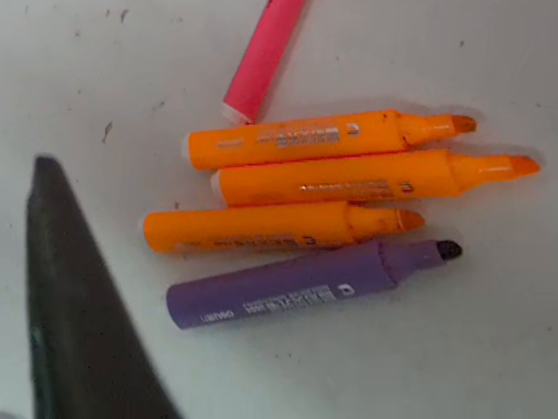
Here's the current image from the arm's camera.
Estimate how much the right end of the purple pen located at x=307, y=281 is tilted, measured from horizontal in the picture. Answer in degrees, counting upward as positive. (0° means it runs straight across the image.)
12
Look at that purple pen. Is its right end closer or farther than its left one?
Closer.
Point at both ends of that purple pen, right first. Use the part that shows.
x=460, y=247 and x=168, y=311
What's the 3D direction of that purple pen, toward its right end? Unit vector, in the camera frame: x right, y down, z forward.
(0.90, -0.30, -0.32)
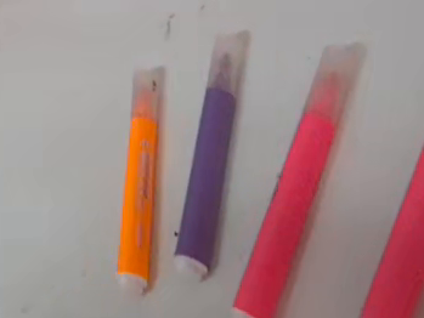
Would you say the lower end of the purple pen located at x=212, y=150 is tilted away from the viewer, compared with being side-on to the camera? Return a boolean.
False
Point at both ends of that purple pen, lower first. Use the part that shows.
x=191, y=276 and x=231, y=29
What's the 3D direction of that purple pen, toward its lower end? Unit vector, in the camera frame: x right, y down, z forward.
(-0.17, 0.84, -0.52)
